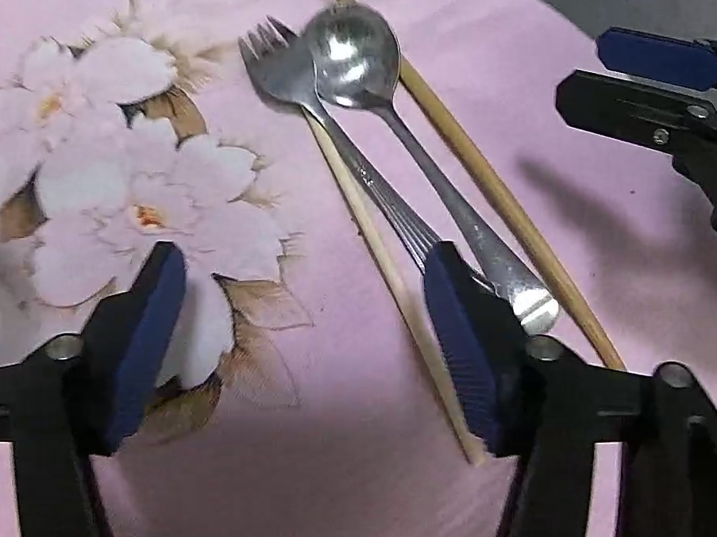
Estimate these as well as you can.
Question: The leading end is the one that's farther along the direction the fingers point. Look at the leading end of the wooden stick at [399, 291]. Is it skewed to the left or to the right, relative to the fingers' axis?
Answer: To the left

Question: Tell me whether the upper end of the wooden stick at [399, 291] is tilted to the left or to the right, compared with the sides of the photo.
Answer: To the left

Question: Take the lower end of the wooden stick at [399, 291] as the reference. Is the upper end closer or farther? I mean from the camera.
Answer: Farther

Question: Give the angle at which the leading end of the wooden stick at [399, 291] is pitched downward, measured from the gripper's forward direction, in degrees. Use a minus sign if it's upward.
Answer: -33

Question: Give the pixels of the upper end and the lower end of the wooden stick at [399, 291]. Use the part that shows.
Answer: [313, 116] and [481, 463]

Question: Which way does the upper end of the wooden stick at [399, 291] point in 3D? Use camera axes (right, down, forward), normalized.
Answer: x=-0.39, y=-0.85, z=0.35

